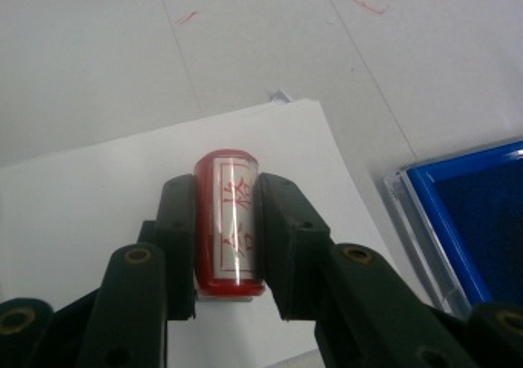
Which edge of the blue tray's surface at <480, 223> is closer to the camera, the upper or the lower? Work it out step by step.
Normal (right, down, forward): [0.25, -0.31, -0.92]
Result: lower
